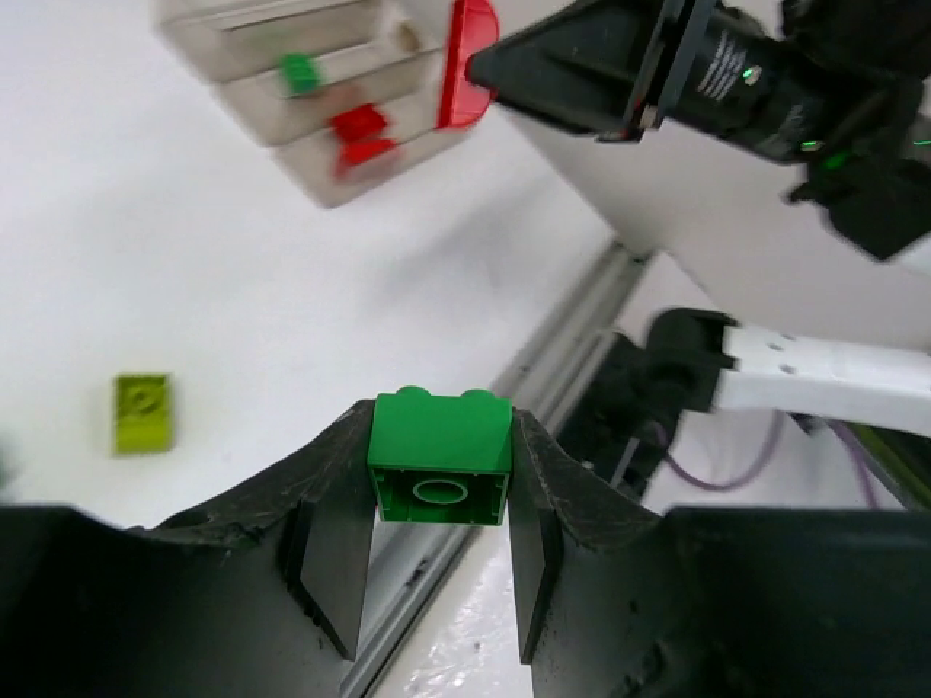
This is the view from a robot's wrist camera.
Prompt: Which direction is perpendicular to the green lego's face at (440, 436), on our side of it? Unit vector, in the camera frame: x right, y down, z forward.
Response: (0.00, -0.54, -0.84)

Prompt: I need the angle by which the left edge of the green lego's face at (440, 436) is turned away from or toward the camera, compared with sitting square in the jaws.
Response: 0°

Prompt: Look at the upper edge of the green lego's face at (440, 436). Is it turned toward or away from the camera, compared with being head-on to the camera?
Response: away from the camera

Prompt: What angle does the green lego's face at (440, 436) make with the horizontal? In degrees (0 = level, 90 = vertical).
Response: 30°

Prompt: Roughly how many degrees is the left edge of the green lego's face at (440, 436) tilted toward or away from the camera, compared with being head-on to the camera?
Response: 3° away from the camera

